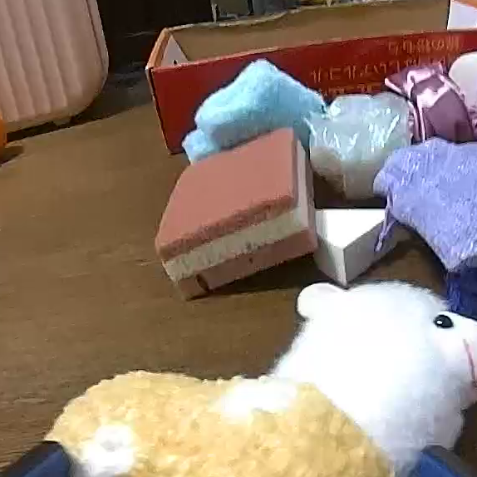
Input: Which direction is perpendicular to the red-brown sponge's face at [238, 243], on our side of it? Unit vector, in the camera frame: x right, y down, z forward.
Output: (-0.08, 0.45, -0.89)
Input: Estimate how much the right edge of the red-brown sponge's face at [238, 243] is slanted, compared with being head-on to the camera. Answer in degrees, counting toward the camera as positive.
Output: 5
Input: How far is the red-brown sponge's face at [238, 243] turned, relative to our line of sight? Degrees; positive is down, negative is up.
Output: 27
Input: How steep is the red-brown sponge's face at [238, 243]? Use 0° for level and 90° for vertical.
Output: 88 degrees
